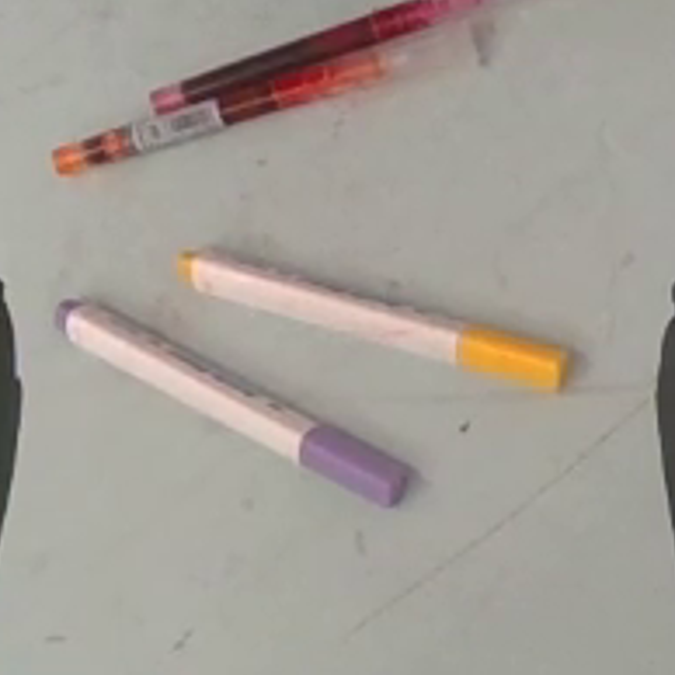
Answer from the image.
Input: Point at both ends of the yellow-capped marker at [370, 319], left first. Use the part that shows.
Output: [176, 265] and [567, 373]
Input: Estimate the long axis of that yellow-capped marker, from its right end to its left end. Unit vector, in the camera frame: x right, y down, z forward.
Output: [-0.90, -0.26, 0.34]
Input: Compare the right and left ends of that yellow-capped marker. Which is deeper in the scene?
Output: Left
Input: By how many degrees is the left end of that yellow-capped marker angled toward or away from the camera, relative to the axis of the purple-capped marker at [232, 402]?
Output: 0°
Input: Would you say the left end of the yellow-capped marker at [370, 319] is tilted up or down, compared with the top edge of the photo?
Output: Up
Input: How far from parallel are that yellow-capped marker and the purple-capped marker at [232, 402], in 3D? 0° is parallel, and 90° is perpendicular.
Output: 9°
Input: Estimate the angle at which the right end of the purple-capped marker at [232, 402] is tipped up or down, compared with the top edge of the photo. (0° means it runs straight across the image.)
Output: 27° down
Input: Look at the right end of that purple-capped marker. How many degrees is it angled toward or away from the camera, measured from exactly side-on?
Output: 23° toward
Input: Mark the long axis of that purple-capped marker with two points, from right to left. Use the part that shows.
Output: [407, 492] and [58, 313]
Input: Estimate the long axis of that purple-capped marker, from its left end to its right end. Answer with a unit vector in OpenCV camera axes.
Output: [0.85, 0.40, -0.34]
